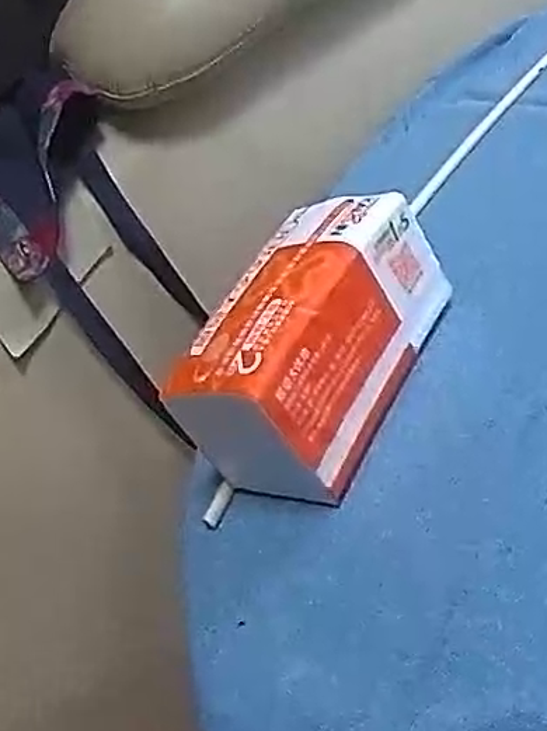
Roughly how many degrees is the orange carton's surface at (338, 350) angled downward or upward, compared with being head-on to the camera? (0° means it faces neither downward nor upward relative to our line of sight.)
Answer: up by 1°
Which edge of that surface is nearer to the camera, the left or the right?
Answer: left
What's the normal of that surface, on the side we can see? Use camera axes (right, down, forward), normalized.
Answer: (0.61, -0.01, -0.79)
